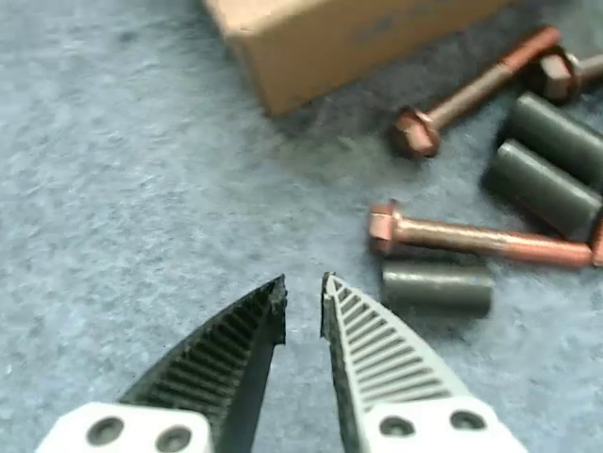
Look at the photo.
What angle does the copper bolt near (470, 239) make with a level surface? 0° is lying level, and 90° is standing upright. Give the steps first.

Ends: left (368, 225); right (592, 257)
Axis, right to left (right, down, forward): x=-0.99, y=-0.14, z=-0.01
Up: x=-0.08, y=-0.17, z=-0.98
Result: 6°

